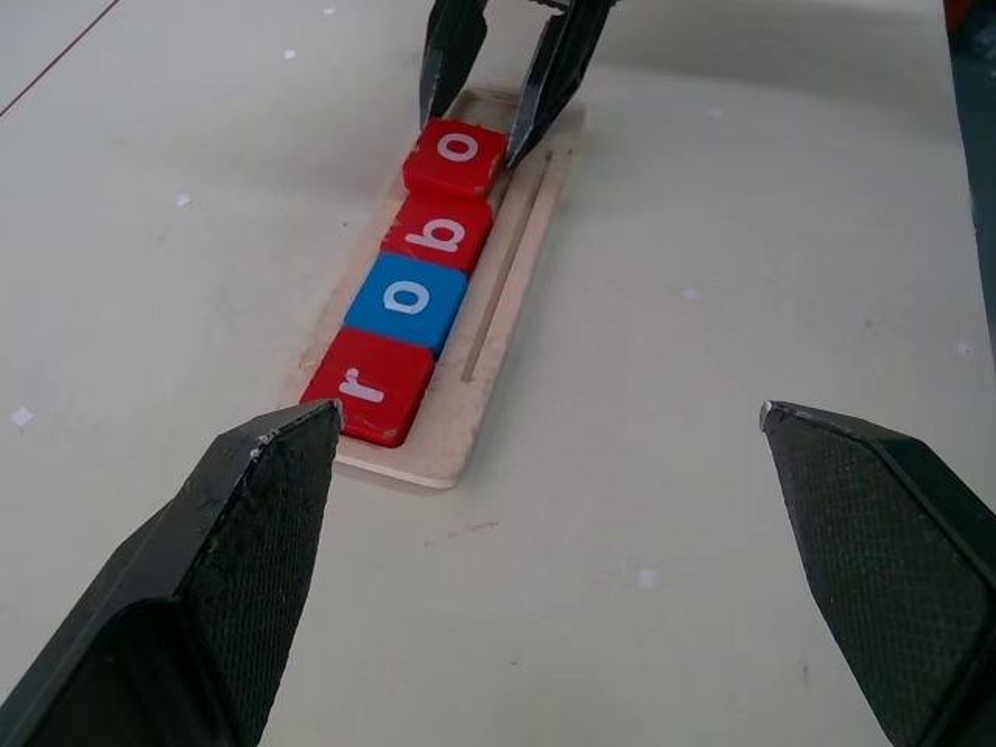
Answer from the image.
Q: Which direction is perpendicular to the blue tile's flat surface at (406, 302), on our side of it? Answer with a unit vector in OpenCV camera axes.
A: [0.06, -0.49, -0.87]
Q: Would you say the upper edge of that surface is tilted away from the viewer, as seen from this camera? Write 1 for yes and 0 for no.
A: 1
